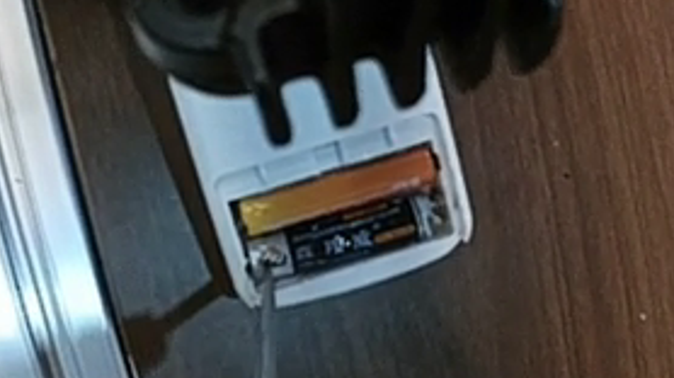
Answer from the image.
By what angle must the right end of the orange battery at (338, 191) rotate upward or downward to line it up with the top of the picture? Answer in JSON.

{"turn": "down", "degrees": 16}

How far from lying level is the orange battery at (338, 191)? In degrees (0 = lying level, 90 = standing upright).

16°

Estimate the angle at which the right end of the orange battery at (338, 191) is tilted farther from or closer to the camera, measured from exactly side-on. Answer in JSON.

{"direction": "farther", "degrees": 4}

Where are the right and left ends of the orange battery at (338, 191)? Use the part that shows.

(437, 162) and (240, 220)

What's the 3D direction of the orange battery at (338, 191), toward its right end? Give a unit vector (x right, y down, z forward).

(0.96, -0.28, 0.06)

